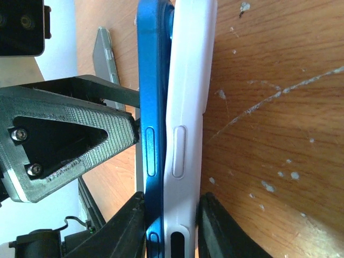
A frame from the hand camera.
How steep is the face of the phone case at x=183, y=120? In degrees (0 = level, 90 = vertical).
46 degrees
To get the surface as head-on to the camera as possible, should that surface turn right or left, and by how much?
turn it 9 degrees right
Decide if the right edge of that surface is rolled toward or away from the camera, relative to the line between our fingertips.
toward the camera
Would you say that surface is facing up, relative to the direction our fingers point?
yep
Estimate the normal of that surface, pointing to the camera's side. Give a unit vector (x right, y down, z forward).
(-0.21, 0.14, -0.97)
